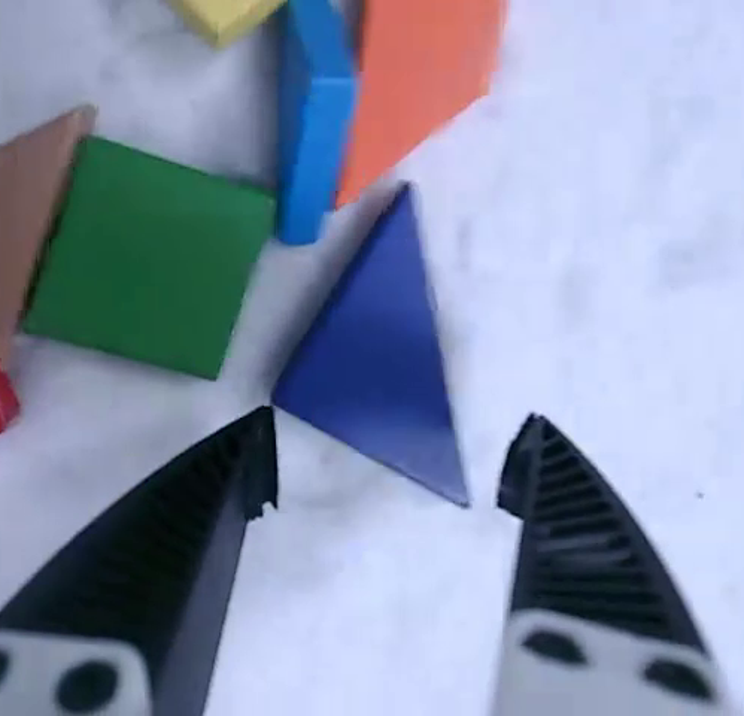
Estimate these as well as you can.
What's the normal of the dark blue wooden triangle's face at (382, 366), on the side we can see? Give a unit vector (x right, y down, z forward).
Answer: x=0.22, y=0.15, z=-0.96
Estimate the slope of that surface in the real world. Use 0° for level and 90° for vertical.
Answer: 1°
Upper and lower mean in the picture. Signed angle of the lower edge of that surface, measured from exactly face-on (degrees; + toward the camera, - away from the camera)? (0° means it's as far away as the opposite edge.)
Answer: -10
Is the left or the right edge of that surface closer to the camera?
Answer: the left edge
